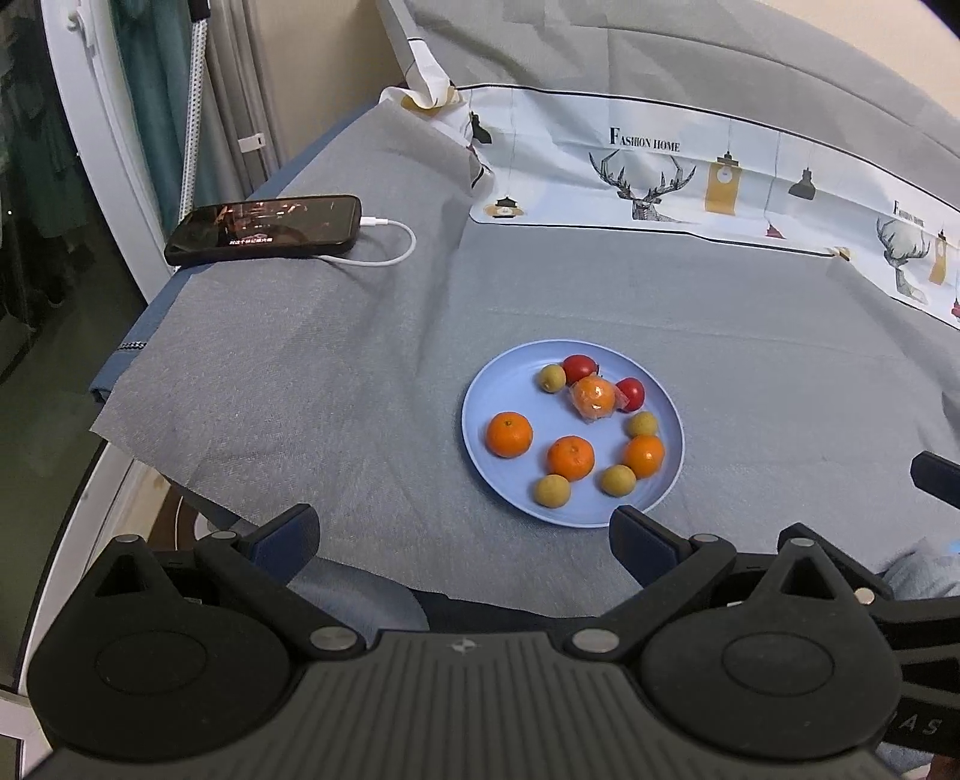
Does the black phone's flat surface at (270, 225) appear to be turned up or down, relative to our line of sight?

Up.

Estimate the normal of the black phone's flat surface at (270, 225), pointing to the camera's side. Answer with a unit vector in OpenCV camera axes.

(0.15, -0.59, -0.79)

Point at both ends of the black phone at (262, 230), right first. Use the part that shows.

(362, 225) and (164, 241)

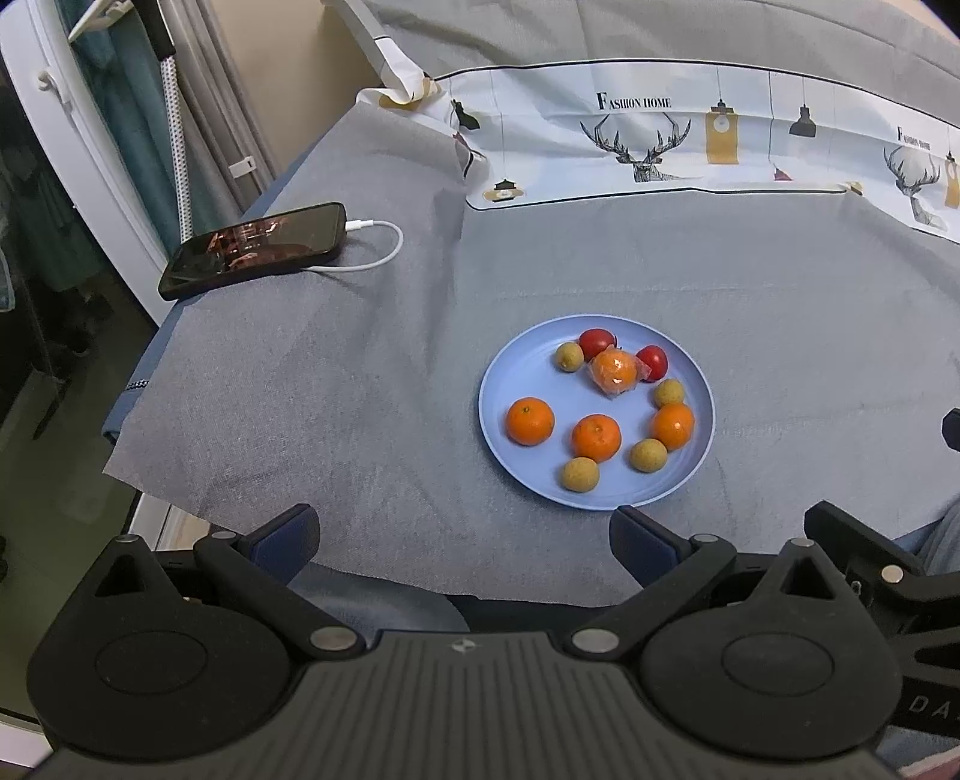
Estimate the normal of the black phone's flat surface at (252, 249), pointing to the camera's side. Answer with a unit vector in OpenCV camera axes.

(0.00, -0.58, -0.81)

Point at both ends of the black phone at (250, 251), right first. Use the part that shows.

(348, 227) and (156, 281)

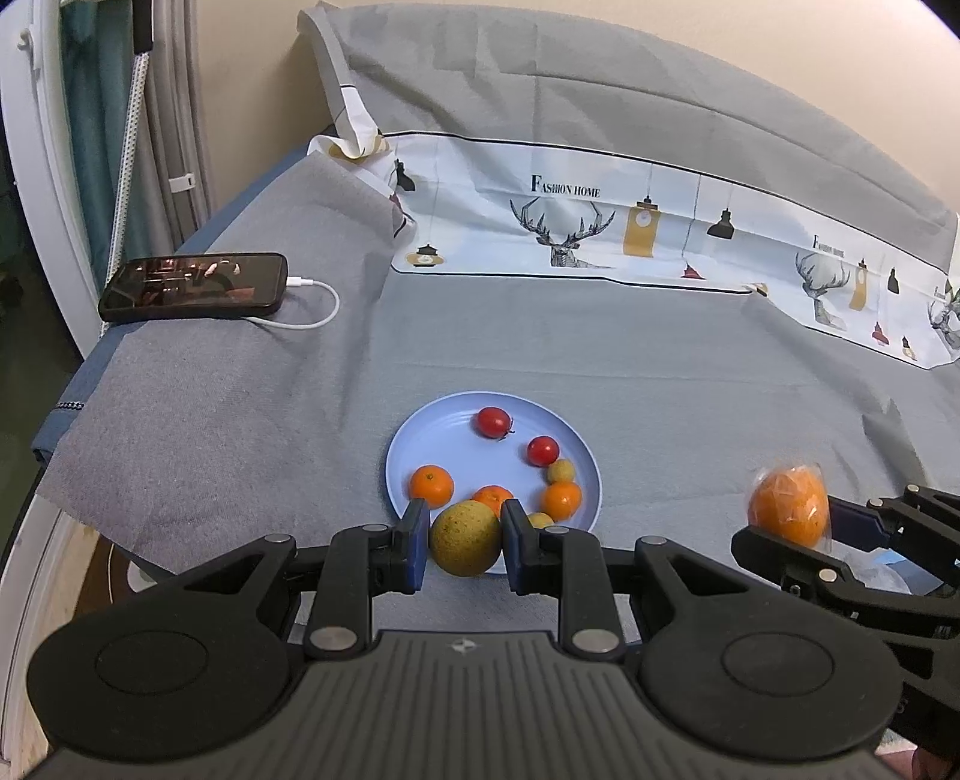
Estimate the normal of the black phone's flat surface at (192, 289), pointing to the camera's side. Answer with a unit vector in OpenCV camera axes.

(0.27, -0.65, -0.71)

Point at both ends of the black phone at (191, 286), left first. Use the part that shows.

(98, 294) and (287, 283)

